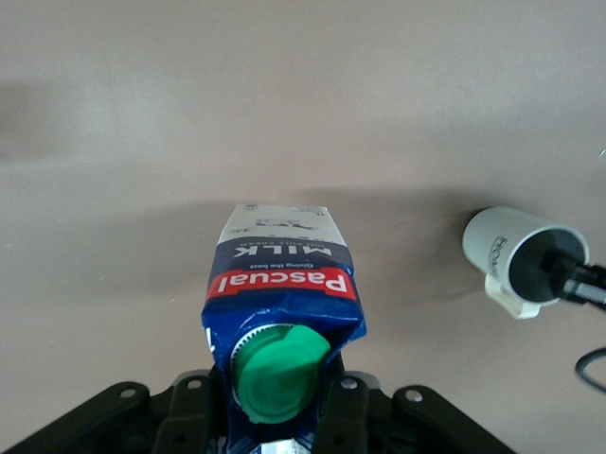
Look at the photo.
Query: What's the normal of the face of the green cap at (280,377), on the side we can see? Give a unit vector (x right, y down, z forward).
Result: (0.17, 0.08, -0.98)
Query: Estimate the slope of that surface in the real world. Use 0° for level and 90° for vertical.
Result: 13°
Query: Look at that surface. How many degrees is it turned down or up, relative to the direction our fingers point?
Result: 0°
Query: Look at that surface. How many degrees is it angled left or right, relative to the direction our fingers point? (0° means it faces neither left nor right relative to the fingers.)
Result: Right by 10°
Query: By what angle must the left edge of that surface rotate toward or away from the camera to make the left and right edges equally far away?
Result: Turn it away from the camera by 7°
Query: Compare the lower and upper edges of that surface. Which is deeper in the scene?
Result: Lower
